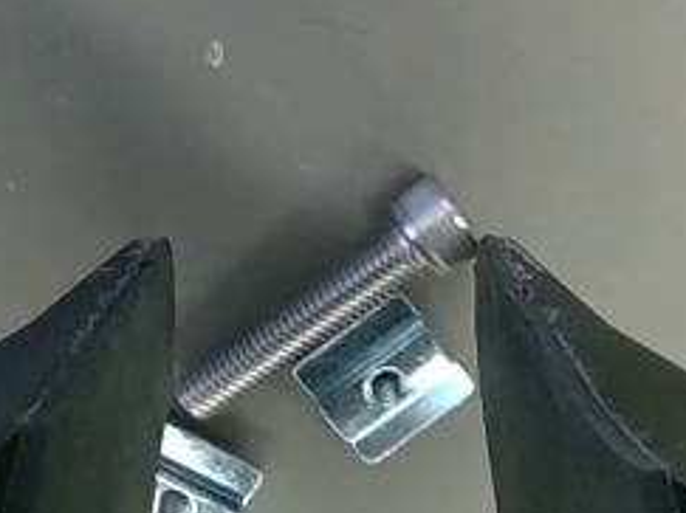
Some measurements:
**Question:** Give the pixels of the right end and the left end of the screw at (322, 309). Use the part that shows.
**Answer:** (459, 211) and (182, 409)

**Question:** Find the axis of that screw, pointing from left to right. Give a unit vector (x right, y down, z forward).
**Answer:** [0.81, -0.58, -0.13]

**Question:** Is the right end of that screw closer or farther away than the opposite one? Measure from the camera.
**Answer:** Closer.

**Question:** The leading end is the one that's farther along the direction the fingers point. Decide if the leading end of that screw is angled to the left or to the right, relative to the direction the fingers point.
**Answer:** Right.

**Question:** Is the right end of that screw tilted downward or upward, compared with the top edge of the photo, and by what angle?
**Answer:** Up by 35 deg.

